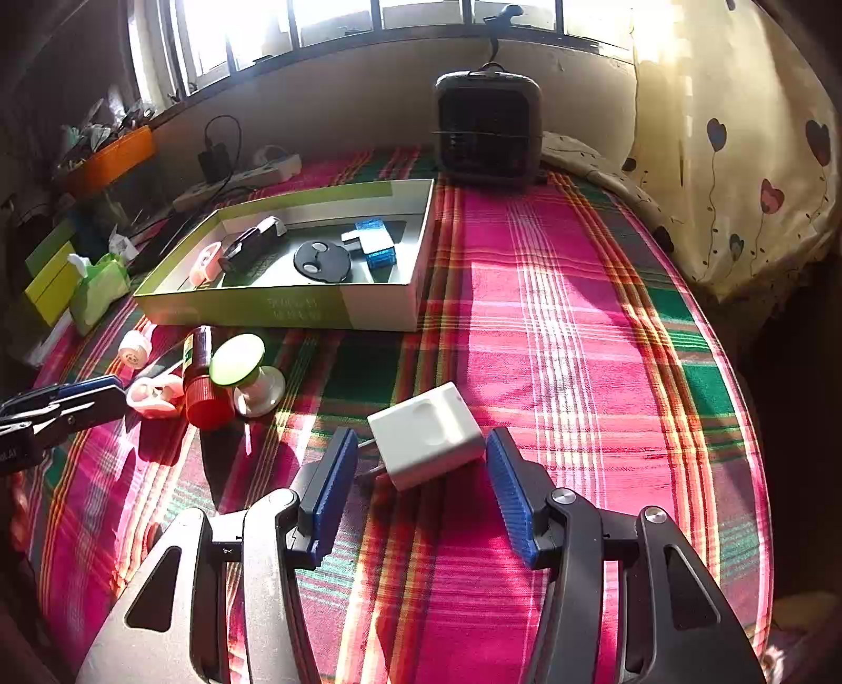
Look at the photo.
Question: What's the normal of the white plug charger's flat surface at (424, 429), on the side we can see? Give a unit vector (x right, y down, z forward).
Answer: [-0.11, -0.65, -0.76]

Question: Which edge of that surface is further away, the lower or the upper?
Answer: the upper edge

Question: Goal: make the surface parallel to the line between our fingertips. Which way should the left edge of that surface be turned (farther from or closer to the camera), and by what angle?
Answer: turn it 7° closer to the camera

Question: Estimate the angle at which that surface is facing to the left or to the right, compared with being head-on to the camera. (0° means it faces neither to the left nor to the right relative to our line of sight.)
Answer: 6° to the left

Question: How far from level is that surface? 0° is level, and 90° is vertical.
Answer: 2°

